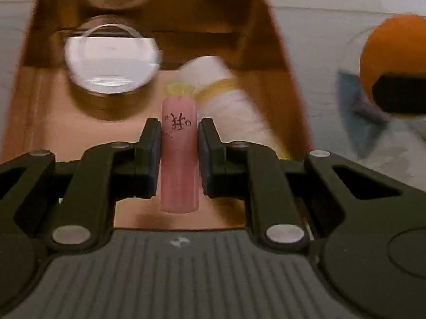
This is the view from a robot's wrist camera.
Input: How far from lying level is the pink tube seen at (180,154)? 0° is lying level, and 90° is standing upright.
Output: 21 deg
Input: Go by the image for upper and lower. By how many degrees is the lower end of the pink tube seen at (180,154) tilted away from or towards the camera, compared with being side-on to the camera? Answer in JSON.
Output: {"direction": "towards", "degrees": 1}
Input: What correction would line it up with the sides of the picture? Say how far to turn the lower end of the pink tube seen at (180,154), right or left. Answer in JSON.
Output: {"turn": "right", "degrees": 1}
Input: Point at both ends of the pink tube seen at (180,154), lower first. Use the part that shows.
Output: (179,213) and (181,96)
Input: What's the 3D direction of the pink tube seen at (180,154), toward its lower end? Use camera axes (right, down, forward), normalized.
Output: [0.00, 1.00, 0.00]
